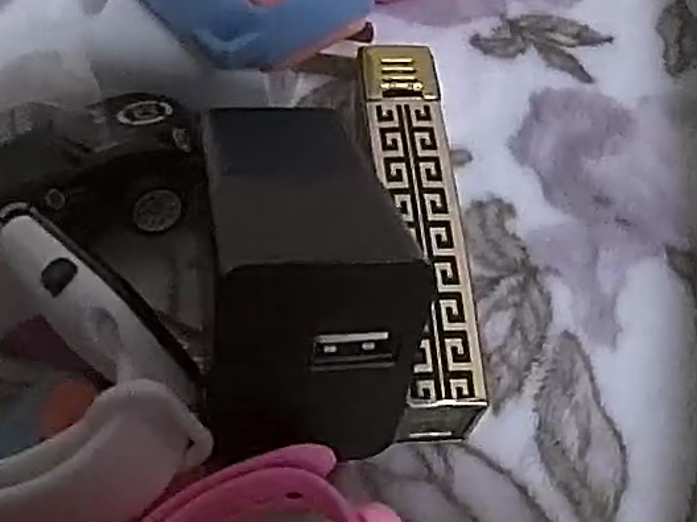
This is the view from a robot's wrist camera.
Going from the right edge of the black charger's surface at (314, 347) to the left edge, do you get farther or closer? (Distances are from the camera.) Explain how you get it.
Normal (right, down, forward): (0.23, 0.58, -0.78)
Result: Closer.
